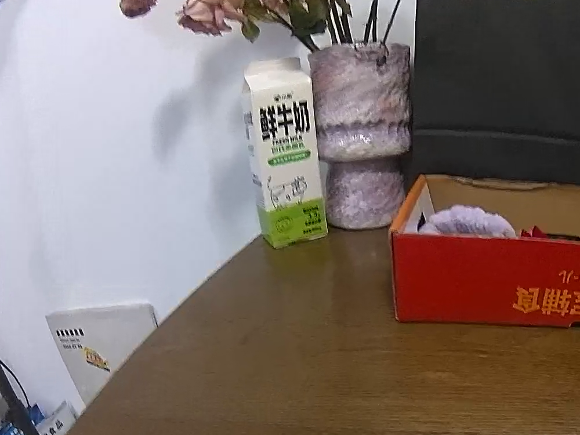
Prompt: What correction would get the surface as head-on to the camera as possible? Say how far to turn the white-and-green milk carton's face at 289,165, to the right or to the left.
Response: Turn it to the left by 14°

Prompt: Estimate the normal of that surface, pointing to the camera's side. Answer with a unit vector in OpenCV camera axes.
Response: (0.25, 0.18, -0.95)

